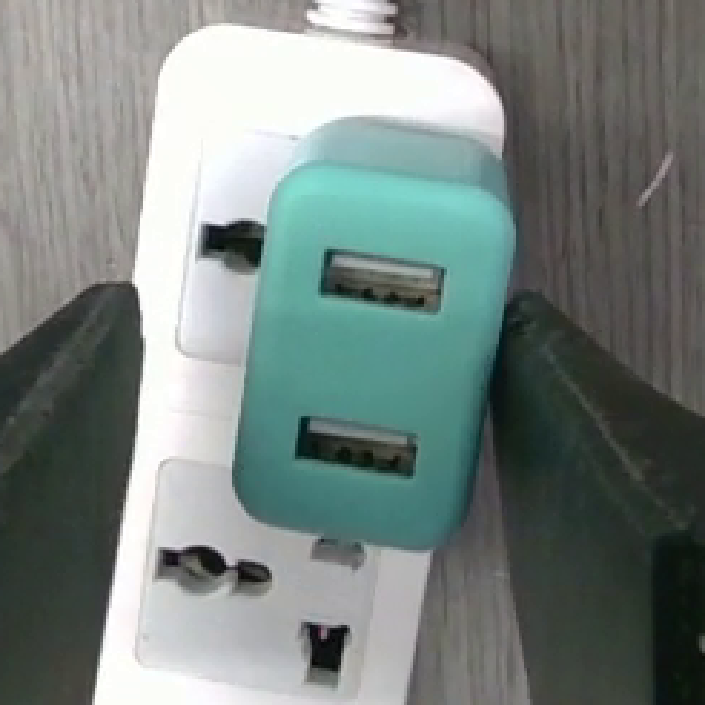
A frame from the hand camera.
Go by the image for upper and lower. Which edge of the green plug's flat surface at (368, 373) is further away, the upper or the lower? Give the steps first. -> Normal (right, down, forward): x=-0.08, y=0.29, z=-0.95
Result: the lower edge
